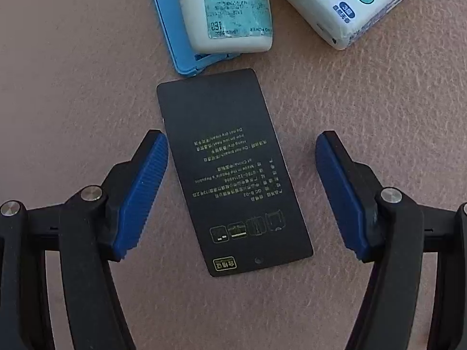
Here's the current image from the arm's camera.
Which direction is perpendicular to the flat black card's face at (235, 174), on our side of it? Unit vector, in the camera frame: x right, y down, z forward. x=-0.21, y=0.06, z=-0.98
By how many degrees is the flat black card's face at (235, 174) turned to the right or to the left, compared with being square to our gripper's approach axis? To the left by 13 degrees.
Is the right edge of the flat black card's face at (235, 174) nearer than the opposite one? Yes.
